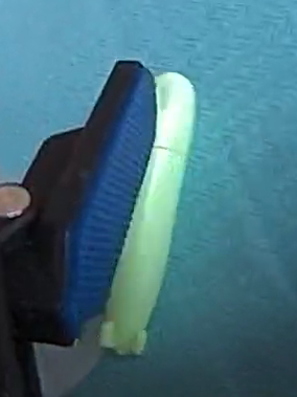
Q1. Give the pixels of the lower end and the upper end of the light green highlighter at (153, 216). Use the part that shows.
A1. (122, 354) and (187, 76)

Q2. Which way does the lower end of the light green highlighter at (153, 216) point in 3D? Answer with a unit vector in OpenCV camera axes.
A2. (-0.24, 0.97, -0.05)

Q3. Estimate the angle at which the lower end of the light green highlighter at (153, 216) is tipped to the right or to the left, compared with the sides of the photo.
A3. Left by 13°

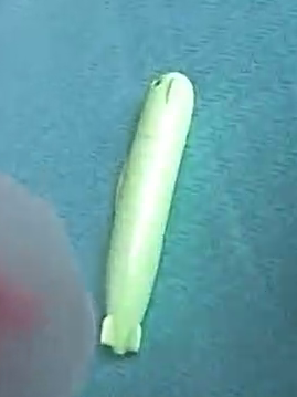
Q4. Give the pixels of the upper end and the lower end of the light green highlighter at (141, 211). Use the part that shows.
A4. (178, 72) and (118, 354)

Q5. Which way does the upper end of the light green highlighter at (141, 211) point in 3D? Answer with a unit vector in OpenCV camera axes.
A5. (0.24, -0.95, 0.20)

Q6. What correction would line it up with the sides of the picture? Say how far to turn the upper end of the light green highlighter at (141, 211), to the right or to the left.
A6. Turn it left by 12°

